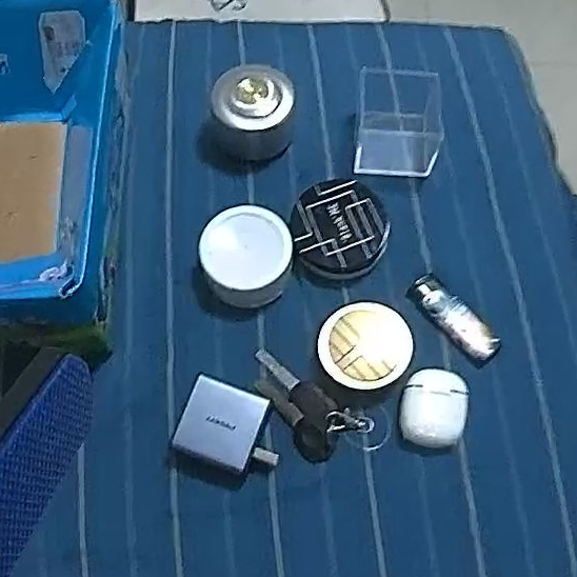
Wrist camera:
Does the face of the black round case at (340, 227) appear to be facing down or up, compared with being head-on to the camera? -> up
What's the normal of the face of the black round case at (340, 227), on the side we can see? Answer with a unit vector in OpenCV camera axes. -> x=-0.07, y=-0.32, z=-0.95
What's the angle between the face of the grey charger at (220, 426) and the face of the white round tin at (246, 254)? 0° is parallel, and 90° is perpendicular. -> 2°
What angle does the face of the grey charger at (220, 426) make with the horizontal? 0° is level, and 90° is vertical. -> 1°
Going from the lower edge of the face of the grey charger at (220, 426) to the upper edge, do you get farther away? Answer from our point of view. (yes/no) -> yes
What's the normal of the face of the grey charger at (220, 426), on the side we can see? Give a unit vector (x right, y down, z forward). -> x=0.02, y=-0.38, z=-0.93
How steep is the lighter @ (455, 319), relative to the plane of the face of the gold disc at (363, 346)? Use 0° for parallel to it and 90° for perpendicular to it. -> 1°
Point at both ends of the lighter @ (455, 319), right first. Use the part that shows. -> (494, 355) and (416, 283)
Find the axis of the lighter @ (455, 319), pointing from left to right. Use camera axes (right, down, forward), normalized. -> x=0.67, y=0.69, z=-0.26
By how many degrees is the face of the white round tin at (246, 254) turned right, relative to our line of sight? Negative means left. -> -4
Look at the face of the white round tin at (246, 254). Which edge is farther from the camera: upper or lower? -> the upper edge
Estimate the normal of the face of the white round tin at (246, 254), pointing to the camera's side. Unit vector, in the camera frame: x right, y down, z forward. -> x=-0.01, y=-0.37, z=-0.93
